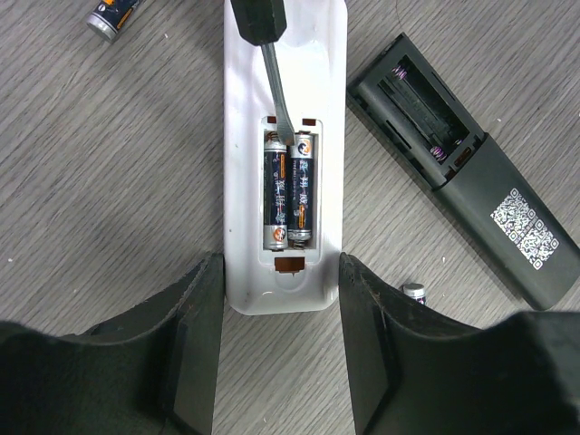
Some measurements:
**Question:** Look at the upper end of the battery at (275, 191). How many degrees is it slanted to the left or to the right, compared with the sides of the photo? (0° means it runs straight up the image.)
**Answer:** 1° to the left.

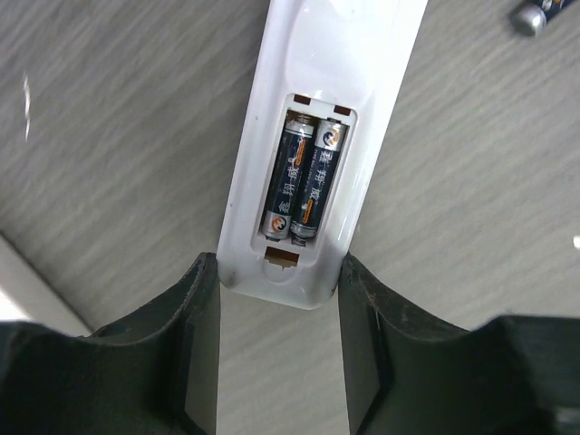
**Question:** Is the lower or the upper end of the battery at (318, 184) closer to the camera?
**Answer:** The upper end.

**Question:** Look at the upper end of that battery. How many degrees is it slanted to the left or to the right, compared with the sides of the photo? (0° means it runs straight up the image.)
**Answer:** 18° to the right.

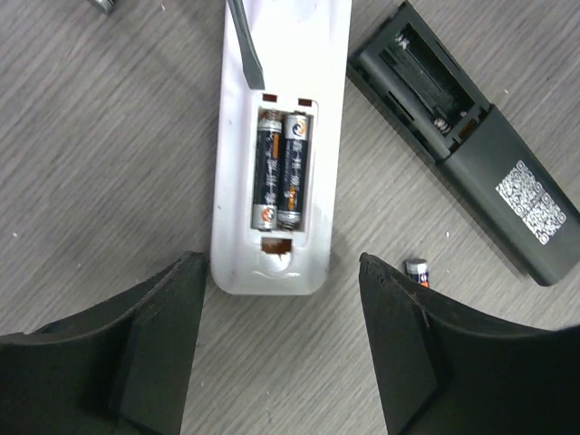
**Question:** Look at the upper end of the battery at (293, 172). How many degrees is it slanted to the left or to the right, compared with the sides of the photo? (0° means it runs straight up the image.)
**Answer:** 6° to the right.

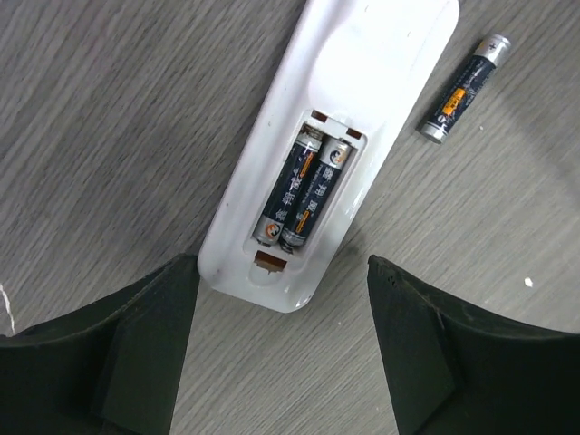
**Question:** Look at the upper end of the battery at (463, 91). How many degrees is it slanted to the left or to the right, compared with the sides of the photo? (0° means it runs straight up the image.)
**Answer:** 36° to the right.

